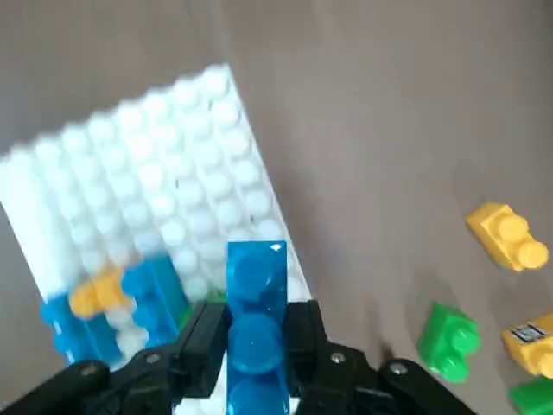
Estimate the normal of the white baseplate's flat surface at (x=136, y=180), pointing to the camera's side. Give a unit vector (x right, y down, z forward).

[-0.07, 0.10, -0.99]

